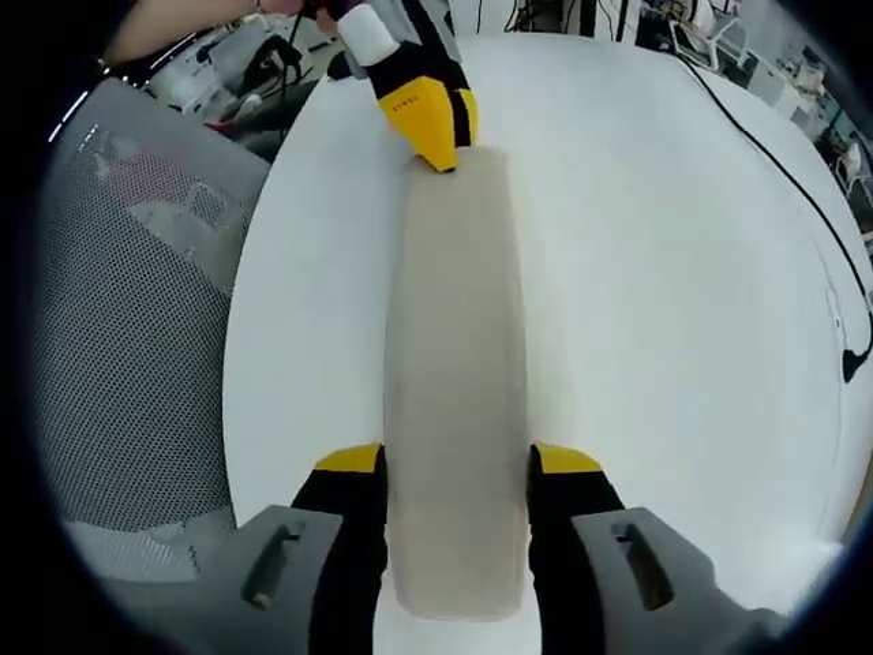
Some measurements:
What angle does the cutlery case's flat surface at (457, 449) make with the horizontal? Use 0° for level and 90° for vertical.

7 deg

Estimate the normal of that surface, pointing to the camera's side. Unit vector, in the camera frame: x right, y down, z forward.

[-0.10, -0.32, -0.94]

